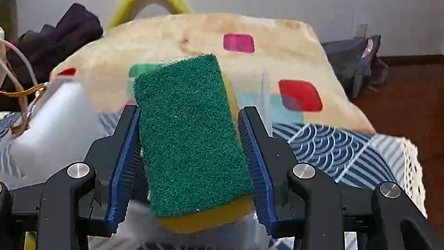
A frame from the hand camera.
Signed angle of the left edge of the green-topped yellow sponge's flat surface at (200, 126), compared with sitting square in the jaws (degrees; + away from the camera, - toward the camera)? 8
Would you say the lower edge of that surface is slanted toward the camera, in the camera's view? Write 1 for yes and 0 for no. 1
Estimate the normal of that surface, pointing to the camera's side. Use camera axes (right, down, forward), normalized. x=-0.03, y=-0.35, z=-0.94
